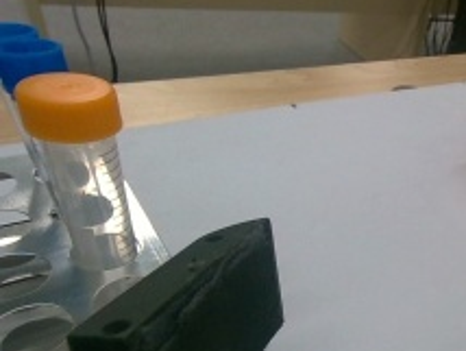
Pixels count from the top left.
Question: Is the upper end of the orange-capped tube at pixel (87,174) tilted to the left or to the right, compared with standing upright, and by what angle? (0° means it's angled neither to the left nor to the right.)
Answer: 3 deg right.

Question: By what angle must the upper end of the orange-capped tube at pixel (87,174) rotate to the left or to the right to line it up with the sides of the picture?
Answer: Turn it 12 deg right.

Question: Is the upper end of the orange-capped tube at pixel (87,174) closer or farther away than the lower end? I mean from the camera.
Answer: Closer.

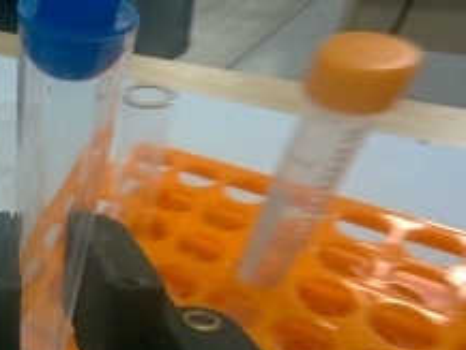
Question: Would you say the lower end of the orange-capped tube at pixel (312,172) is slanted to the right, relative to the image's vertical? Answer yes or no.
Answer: No.

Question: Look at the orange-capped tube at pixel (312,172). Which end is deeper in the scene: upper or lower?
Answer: Lower.

